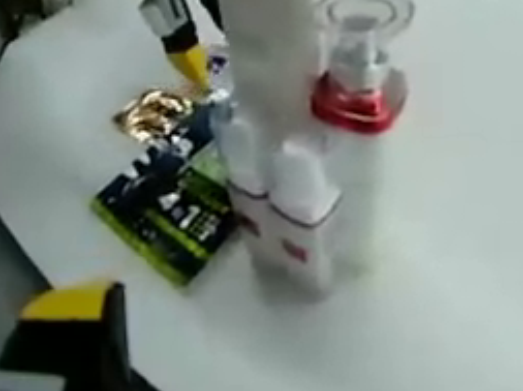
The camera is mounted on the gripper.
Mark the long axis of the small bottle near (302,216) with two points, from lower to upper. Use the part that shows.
(308,294) and (297,139)

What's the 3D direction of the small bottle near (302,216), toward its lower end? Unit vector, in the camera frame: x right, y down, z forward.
(0.10, 0.70, 0.71)

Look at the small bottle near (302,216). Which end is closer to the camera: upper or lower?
the upper end

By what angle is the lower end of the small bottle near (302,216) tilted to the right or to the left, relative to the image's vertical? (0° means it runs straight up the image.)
4° to the right

